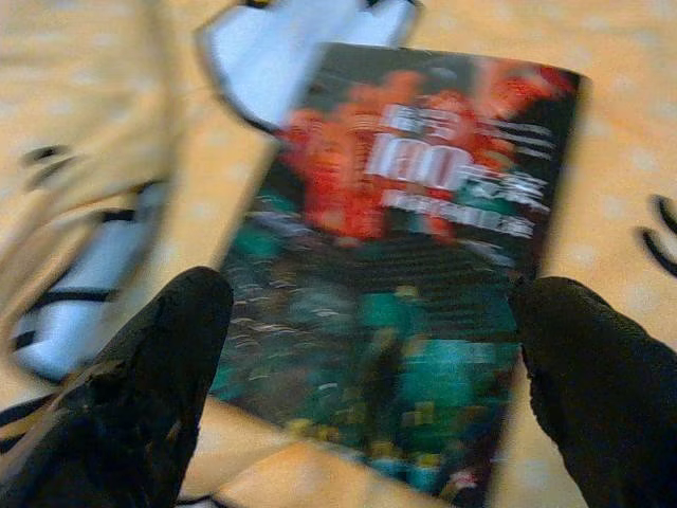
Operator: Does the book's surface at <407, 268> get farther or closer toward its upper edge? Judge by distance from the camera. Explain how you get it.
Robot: Normal (right, down, forward): [-0.17, -0.36, -0.92]
Result: Farther
